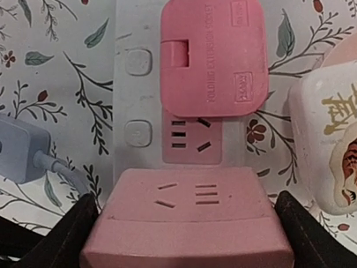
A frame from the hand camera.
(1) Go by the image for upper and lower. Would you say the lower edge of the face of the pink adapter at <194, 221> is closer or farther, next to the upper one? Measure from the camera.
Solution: closer
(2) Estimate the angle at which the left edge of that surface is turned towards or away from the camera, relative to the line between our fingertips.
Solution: 1° away
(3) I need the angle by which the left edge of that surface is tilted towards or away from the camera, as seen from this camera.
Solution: 3° away
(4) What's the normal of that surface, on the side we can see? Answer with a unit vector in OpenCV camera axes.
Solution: (-0.04, -0.95, -0.29)
